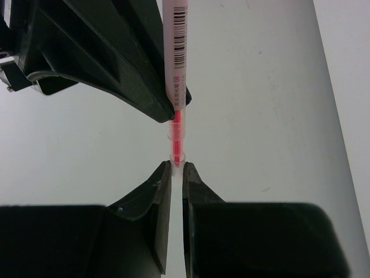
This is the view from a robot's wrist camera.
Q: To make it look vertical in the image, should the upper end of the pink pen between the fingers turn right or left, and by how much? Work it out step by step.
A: Ends: upper [175, 0]; lower [177, 166]
Result: turn it 1 deg right
